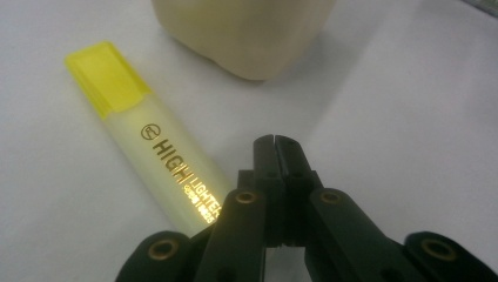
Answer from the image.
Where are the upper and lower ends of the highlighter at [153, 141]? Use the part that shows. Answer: [84, 47] and [213, 222]
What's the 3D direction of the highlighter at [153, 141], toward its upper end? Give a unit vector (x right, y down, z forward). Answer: [-0.63, -0.75, 0.21]
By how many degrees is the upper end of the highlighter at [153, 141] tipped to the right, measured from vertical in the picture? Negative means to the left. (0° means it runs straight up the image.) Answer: -36
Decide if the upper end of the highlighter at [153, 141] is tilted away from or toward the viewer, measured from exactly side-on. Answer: away from the viewer
